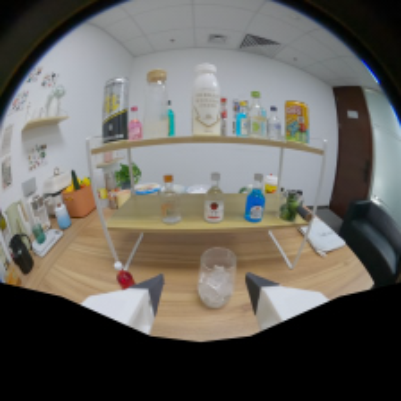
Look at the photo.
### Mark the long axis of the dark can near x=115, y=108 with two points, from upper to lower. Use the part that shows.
x=119, y=78 and x=115, y=140

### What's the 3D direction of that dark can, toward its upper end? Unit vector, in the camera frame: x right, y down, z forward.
(0.02, -0.92, -0.38)

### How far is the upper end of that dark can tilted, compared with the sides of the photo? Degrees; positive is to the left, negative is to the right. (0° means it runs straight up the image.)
-4

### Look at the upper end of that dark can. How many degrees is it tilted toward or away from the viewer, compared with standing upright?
0°

